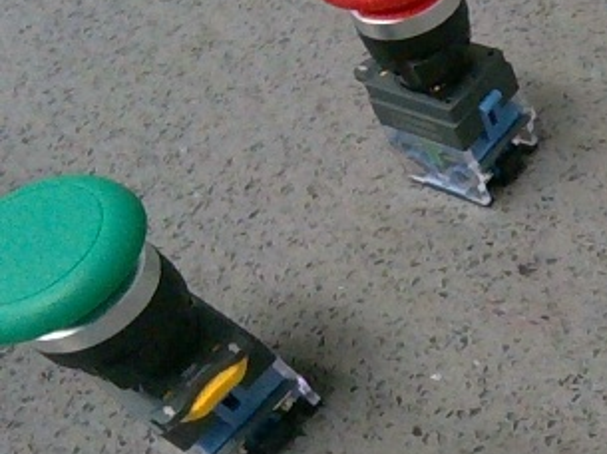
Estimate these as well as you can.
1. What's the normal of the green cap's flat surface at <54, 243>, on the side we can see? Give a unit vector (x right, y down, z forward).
x=-0.35, y=-0.63, z=-0.69
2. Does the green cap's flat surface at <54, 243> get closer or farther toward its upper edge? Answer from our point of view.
farther
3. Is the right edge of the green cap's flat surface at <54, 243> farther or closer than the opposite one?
closer
